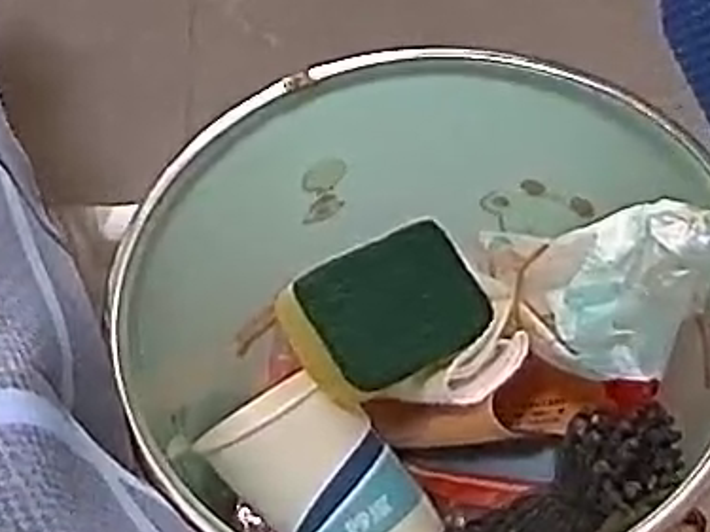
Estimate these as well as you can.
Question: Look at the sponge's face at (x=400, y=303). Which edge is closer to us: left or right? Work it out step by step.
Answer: Normal (right, down, forward): x=0.23, y=-0.22, z=-0.95
Result: The left edge.

